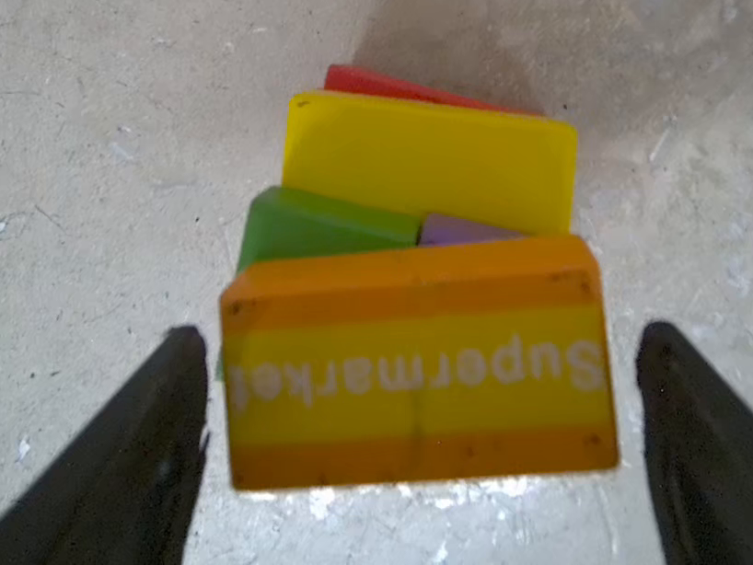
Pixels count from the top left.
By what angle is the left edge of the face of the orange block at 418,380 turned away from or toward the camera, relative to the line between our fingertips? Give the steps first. Normal (right, down, forward): x=-0.13, y=0.22, z=-0.97
Line between the fingertips: x=1.00, y=0.01, z=-0.05
Result: 4 deg away.
